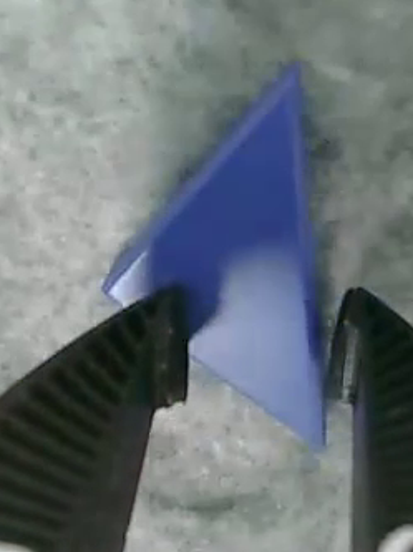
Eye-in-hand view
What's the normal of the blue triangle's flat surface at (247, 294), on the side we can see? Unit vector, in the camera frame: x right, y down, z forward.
[-0.21, 0.47, -0.86]
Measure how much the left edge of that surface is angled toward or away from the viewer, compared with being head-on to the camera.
11 degrees away
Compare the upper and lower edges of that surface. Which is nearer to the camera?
upper
